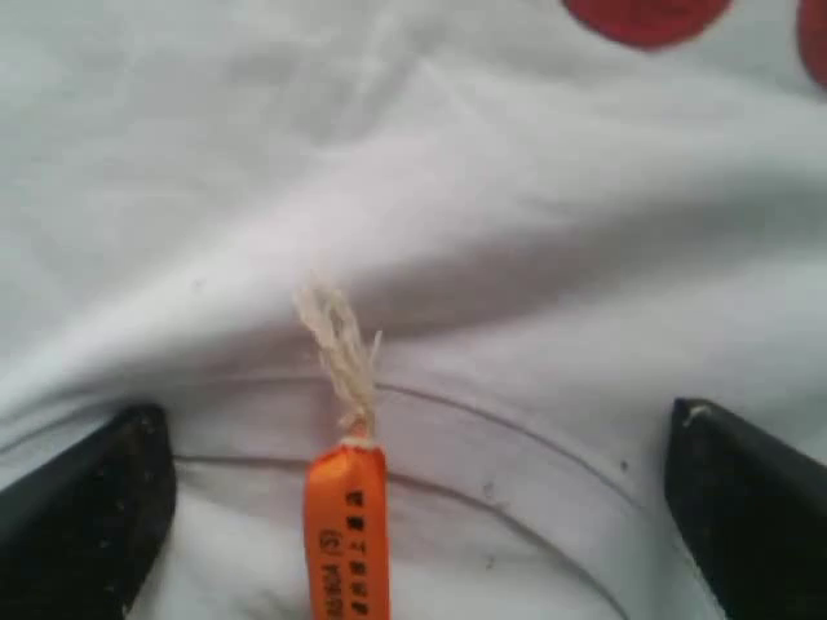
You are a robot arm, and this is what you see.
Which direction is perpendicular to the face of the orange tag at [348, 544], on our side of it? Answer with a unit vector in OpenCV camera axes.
x=0.01, y=0.22, z=-0.98
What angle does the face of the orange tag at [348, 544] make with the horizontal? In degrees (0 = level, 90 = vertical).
6 degrees
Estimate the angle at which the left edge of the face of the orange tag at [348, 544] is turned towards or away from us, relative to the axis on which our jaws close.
0 degrees
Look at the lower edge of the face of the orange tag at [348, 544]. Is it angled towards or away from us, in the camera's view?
away
